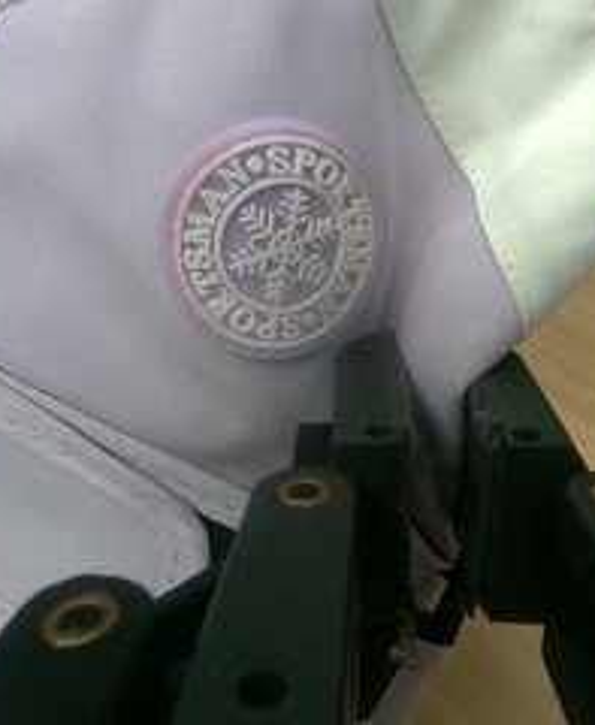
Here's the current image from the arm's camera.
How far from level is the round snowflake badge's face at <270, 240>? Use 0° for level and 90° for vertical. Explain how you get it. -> Normal (right, down, forward): [0.08, 0.33, -0.94]
Up: [-0.10, -0.59, -0.80]
Result: 56°
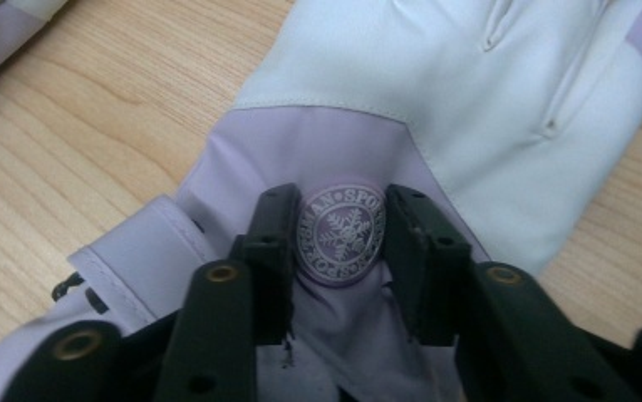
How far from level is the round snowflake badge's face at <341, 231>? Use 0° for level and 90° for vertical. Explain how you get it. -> Normal (right, down, forward): [0.14, -0.15, -0.98]
Up: [0.00, -0.29, -0.96]
Result: 11°
